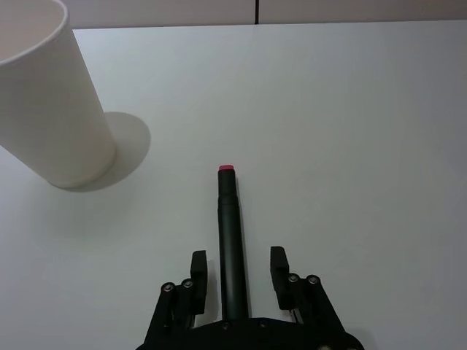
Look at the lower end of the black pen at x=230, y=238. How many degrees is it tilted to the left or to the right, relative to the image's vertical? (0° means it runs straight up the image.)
right by 3 degrees
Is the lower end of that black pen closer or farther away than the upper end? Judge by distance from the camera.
closer
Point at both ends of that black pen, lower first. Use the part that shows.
x=235, y=319 and x=226, y=165
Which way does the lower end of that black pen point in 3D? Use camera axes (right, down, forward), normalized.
x=0.06, y=0.83, z=-0.55
